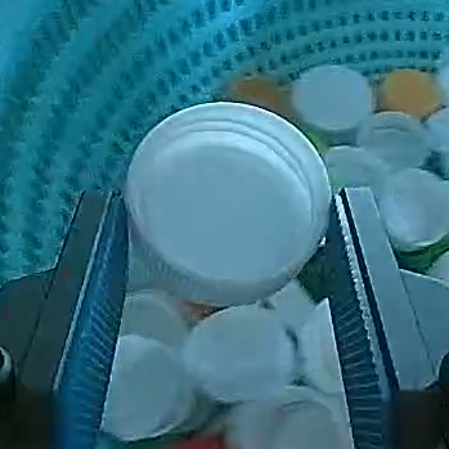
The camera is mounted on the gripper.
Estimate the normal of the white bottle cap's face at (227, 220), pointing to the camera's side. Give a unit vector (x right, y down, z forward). [0.03, -0.22, -0.98]
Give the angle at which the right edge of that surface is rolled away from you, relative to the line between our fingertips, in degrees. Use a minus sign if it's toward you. 0
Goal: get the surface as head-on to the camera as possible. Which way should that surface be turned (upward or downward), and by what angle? turn it down by 13 degrees
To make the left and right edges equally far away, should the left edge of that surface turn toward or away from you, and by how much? turn it away from me by 2 degrees
